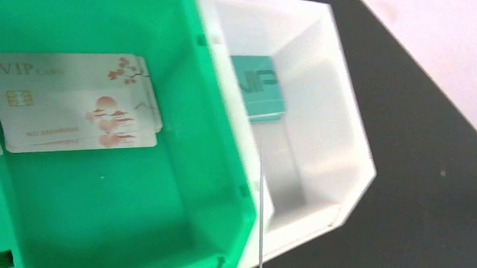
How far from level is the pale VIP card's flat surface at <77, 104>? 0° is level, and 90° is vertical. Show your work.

Normal (right, down, forward): x=0.51, y=-0.26, z=-0.82
Up: x=0.52, y=-0.30, z=-0.80
Result: 2°

